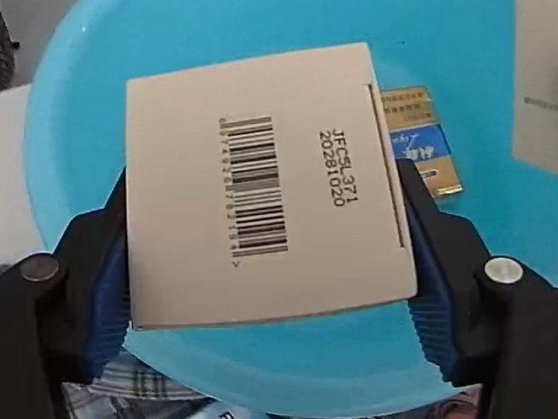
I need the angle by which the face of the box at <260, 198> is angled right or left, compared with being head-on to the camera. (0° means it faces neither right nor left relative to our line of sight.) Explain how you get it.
Normal (right, down, forward): [-0.07, -0.15, -0.99]
Result: 6° left

